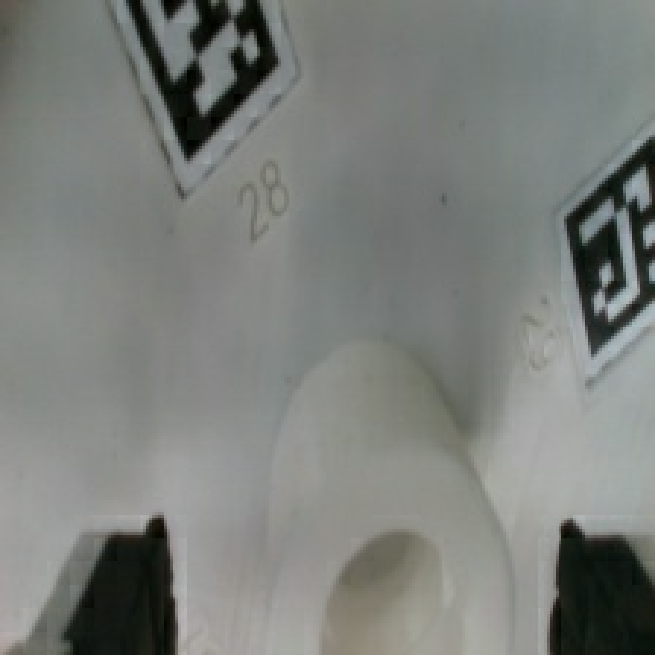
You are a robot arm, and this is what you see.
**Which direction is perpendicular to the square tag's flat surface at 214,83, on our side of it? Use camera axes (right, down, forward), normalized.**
x=0.10, y=0.33, z=-0.94

